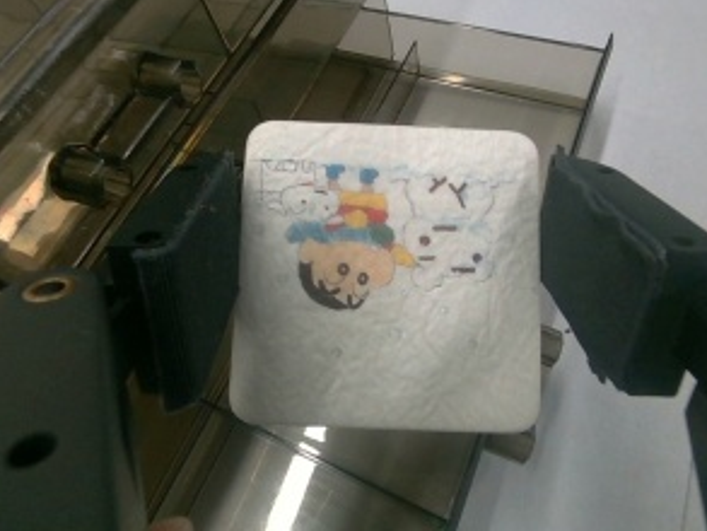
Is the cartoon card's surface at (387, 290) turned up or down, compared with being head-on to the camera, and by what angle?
Up by 2 degrees.

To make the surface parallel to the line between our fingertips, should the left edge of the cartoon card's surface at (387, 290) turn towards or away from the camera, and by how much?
Turn it towards the camera by 2 degrees.

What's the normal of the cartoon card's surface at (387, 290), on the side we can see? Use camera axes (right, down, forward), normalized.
x=-0.03, y=-0.08, z=-1.00

